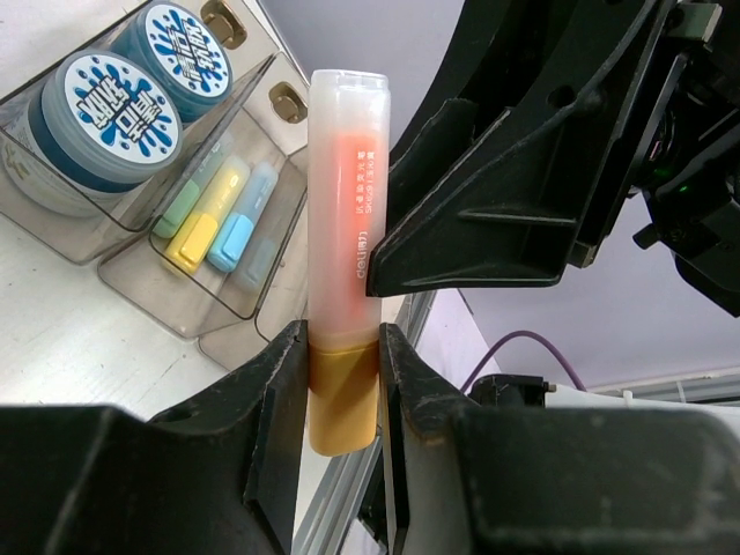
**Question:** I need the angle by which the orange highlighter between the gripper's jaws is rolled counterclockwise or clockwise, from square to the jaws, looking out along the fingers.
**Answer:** clockwise by 2 deg

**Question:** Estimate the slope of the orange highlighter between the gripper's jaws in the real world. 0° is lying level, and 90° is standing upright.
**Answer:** 25 deg

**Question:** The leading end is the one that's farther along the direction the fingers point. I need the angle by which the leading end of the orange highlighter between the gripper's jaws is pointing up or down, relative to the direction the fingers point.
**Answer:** up by 53 deg

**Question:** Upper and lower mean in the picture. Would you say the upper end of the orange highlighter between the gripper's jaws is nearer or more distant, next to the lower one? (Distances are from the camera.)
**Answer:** nearer

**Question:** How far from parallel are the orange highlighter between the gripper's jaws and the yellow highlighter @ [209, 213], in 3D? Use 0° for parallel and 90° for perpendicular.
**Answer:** 58 deg

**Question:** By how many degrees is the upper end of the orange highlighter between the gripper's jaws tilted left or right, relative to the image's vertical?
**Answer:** right by 1 deg

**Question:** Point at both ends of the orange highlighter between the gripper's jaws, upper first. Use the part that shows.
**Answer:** [351, 71] and [341, 455]

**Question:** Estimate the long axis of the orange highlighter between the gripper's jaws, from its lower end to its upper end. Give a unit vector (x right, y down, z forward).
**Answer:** (0.04, -0.97, -0.23)

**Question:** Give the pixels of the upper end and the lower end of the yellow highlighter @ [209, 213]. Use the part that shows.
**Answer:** [241, 159] and [177, 268]

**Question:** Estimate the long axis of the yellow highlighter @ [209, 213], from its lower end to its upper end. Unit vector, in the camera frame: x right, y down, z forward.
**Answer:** (0.12, -0.71, 0.69)

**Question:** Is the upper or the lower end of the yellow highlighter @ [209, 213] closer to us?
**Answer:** the lower end

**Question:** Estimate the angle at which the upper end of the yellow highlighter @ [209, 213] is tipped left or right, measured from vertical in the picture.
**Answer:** right by 30 deg

